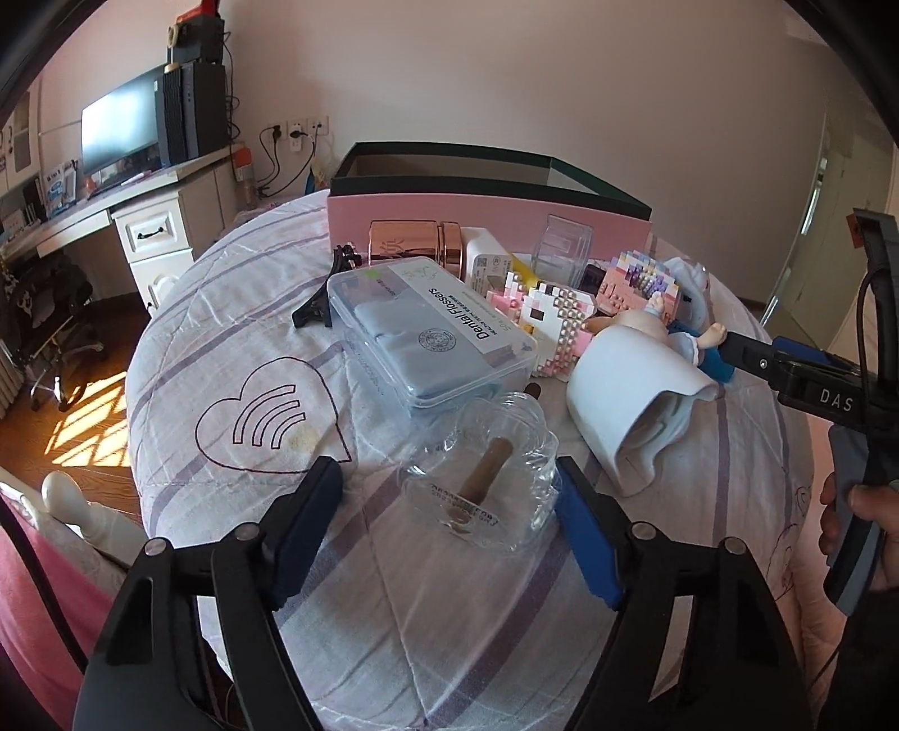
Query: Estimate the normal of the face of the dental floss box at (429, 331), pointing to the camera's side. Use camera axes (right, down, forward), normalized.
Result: x=0.10, y=-0.70, z=-0.71
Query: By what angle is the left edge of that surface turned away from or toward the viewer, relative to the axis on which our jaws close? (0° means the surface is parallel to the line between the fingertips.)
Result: 4° toward the viewer
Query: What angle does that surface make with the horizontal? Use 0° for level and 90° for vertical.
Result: 3°
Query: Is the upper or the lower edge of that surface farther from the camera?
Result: The upper edge
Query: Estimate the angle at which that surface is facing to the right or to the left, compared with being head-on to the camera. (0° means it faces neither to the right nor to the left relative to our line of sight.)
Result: 6° to the right
